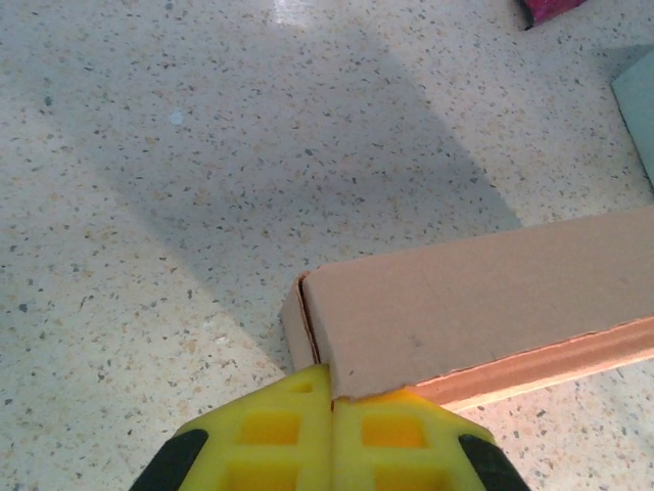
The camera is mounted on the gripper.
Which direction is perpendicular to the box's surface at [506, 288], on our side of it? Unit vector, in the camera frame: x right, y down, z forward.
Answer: x=0.08, y=-0.68, z=-0.73
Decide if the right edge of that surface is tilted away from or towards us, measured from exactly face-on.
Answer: Away
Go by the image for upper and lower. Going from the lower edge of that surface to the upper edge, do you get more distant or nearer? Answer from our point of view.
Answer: More distant
